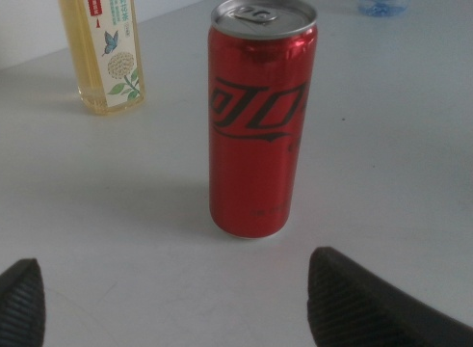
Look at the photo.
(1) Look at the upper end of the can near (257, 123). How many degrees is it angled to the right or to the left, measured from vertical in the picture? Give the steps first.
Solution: Ends: upper (269, 0); lower (246, 237)
Result: right by 6°
